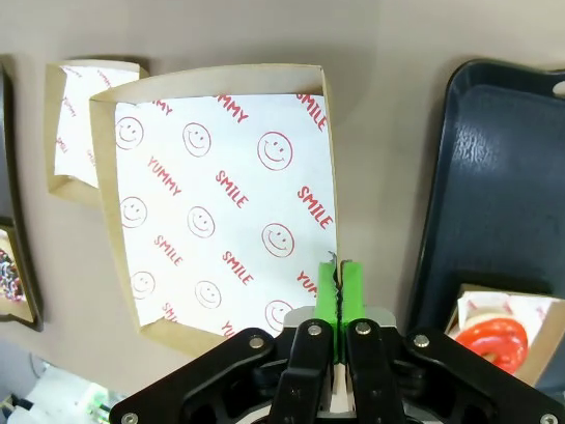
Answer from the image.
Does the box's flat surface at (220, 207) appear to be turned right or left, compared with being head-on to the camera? left
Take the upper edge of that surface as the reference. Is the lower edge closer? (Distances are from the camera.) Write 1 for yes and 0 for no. 0
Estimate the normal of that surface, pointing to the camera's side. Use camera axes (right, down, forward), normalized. [-0.40, 0.30, -0.87]
